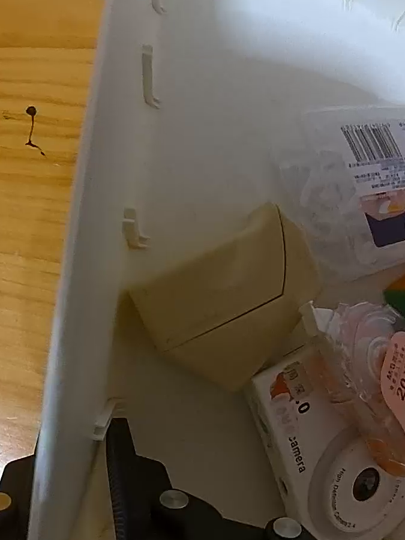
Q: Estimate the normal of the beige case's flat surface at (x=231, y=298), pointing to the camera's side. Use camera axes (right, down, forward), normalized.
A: [0.21, -0.05, -0.98]
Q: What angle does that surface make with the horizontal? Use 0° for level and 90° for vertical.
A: 3 degrees
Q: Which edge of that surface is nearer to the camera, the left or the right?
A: Left
